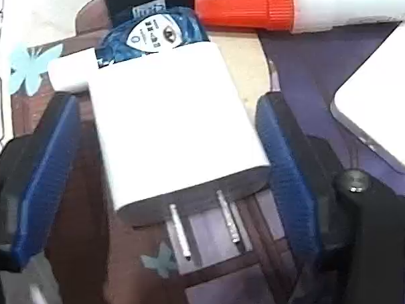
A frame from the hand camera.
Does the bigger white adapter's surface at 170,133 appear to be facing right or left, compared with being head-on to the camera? Left
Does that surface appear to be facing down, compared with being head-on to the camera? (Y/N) N
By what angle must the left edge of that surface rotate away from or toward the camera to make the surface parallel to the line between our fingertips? Turn it toward the camera by 10°
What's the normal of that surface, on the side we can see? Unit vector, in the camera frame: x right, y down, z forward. [-0.10, -0.46, -0.88]
